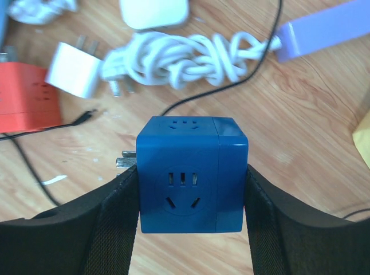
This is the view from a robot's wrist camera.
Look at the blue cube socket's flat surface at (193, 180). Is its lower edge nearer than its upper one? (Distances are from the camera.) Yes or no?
No.
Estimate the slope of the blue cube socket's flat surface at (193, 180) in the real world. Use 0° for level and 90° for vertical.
9°.
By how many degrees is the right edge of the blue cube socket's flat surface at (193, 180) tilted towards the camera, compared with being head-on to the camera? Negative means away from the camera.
-2
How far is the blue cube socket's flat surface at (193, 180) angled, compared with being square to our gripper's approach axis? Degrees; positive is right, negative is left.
5
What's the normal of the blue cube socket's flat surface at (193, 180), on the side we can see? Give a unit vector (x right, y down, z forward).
(0.00, 0.29, -0.96)
